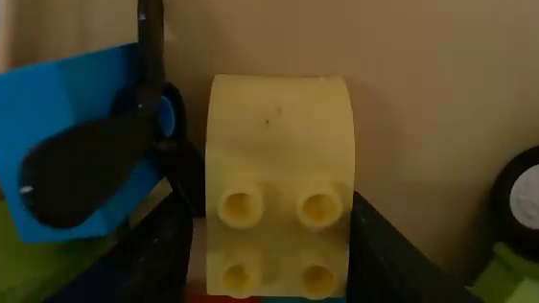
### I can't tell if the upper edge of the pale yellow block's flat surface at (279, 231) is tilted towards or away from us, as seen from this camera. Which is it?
towards

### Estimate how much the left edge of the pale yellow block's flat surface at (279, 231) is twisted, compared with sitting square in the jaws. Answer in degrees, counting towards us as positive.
1

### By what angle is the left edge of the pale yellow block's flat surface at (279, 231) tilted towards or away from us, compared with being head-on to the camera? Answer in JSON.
{"direction": "towards", "degrees": 4}

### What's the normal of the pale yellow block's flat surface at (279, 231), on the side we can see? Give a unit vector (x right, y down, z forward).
x=0.04, y=0.29, z=-0.96

